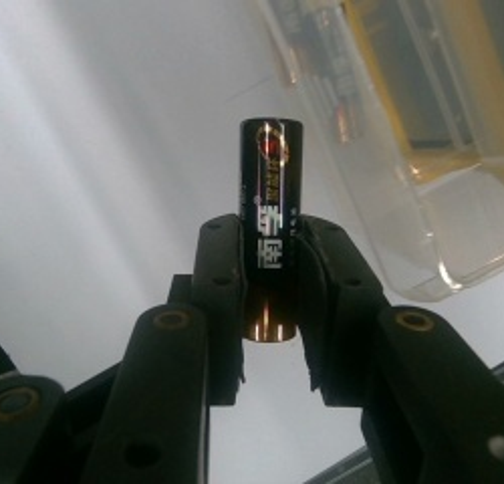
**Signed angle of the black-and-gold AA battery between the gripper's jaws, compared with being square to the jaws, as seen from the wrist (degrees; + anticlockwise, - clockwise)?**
0

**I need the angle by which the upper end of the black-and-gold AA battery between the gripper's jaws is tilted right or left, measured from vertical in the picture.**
Right by 1°

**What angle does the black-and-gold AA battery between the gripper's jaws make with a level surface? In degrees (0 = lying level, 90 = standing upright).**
3°

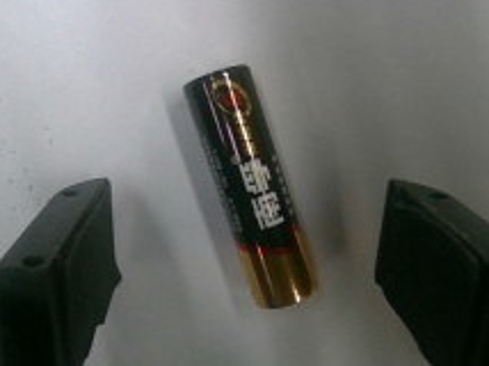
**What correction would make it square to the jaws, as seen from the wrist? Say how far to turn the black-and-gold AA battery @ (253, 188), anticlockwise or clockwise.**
Turn it clockwise by 21°

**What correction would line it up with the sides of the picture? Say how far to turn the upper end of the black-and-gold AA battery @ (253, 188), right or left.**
Turn it right by 20°

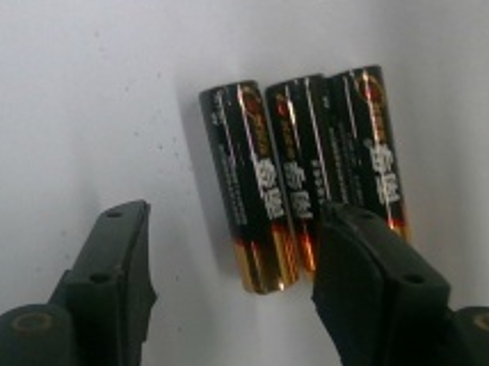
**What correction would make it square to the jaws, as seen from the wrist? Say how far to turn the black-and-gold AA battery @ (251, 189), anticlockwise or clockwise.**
Turn it clockwise by 14°

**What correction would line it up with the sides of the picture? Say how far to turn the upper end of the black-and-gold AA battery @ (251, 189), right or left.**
Turn it right by 13°

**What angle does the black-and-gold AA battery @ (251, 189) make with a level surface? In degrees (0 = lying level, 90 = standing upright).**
3°

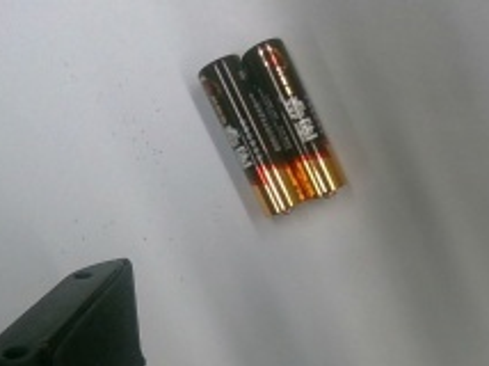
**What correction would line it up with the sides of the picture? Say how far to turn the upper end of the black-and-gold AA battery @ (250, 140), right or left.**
Turn it right by 27°

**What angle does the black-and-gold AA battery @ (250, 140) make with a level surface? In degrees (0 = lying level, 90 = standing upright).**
1°

